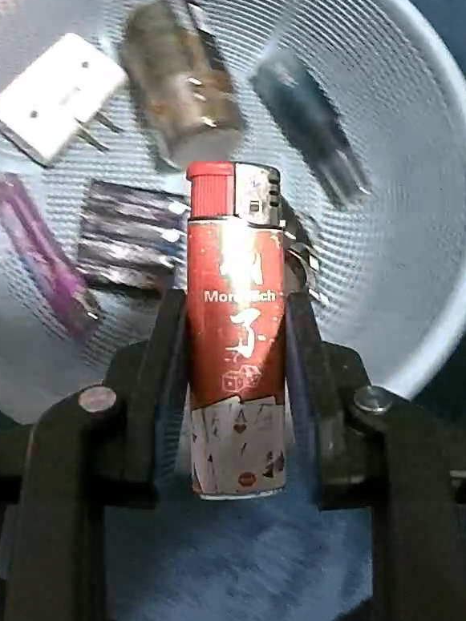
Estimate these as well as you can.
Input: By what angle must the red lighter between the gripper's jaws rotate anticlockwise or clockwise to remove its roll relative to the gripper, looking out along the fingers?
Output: Turn it 1° anticlockwise.
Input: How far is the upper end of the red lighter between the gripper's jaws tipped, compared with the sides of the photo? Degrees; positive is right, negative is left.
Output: 1
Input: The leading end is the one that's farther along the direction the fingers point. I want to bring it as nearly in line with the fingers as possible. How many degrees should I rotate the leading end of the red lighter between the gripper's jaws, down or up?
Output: Turn it 61° down.
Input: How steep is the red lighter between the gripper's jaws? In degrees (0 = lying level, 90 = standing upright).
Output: 10°.
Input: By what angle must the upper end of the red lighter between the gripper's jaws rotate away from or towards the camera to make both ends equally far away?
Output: Turn it 4° away from the camera.
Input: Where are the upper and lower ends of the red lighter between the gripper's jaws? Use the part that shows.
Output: <240, 161> and <232, 500>
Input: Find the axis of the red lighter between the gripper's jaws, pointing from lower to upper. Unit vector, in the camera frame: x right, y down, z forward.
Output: [0.02, -1.00, -0.02]
